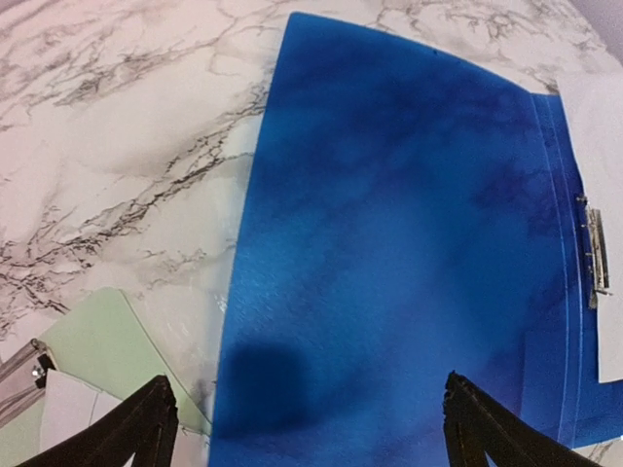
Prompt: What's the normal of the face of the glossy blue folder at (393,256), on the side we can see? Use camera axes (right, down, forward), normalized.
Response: [0.14, -0.29, -0.95]

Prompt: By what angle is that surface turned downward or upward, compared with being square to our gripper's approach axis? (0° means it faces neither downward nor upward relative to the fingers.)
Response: 43 deg up.

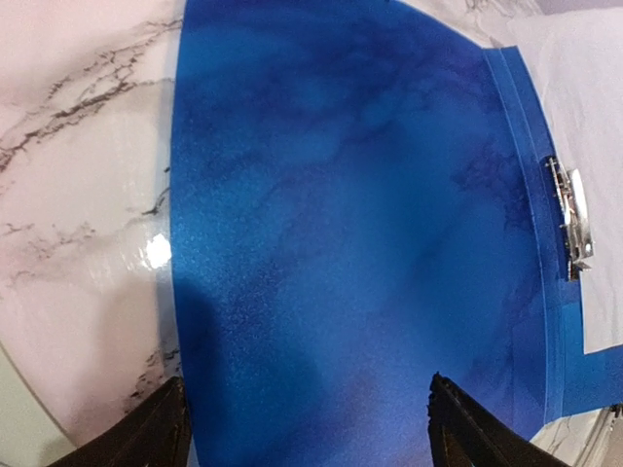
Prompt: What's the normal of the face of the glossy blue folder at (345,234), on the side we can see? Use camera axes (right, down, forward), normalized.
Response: [0.43, -0.18, -0.88]

